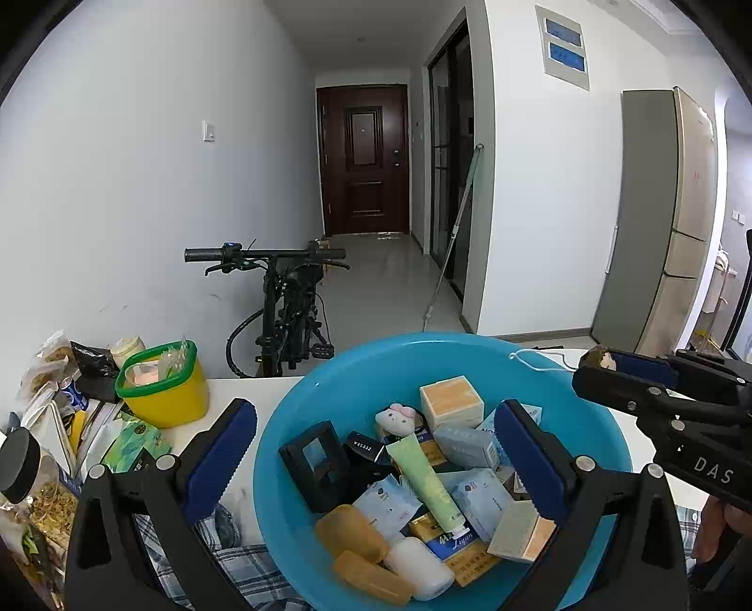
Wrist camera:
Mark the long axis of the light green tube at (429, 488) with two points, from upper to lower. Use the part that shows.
(398, 439) and (461, 536)

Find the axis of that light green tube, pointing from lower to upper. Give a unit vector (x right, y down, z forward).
[-0.42, -0.50, 0.76]

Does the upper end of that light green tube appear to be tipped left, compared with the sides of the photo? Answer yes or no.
Yes.

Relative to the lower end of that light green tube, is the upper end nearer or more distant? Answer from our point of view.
More distant.

